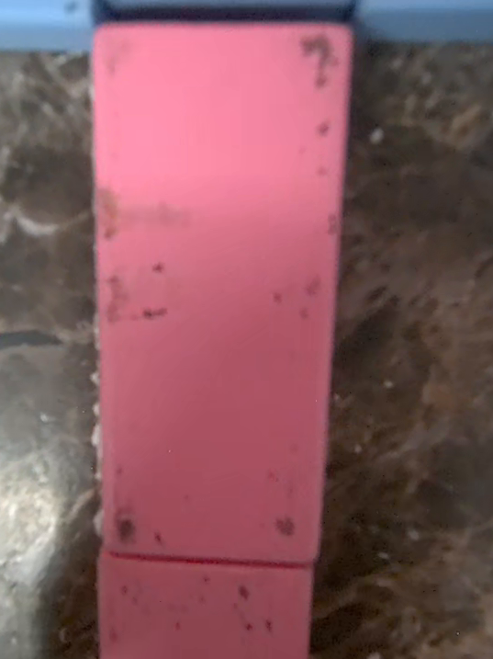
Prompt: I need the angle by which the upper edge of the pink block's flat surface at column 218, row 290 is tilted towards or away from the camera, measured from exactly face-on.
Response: 10 degrees towards the camera

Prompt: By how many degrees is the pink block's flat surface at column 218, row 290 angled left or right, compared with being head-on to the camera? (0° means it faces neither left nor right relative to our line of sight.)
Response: 3 degrees left

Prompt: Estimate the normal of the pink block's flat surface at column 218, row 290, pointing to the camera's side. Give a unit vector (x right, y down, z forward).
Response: (-0.01, 0.22, -0.97)

